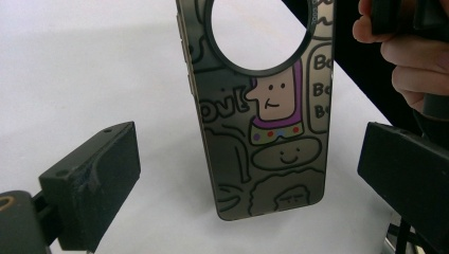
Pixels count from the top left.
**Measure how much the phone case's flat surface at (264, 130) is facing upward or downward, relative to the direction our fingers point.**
down by 6°

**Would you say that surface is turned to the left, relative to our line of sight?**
nope

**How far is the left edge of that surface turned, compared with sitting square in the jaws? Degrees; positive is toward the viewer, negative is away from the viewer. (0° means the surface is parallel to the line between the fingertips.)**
7

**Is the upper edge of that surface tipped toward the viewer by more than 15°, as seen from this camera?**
yep

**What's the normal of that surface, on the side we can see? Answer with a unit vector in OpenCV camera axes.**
x=0.13, y=0.40, z=-0.91

